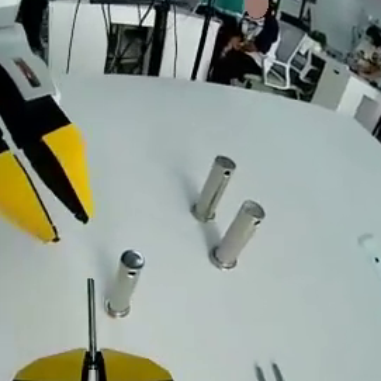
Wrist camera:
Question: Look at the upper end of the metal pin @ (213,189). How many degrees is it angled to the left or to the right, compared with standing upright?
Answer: 0°

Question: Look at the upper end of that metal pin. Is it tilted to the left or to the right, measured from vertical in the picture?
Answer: to the right

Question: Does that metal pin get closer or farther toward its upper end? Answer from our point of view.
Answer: closer

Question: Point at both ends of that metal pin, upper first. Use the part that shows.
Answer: (227,157) and (198,220)

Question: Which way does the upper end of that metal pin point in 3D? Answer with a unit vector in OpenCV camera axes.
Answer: x=0.31, y=-0.75, z=-0.59

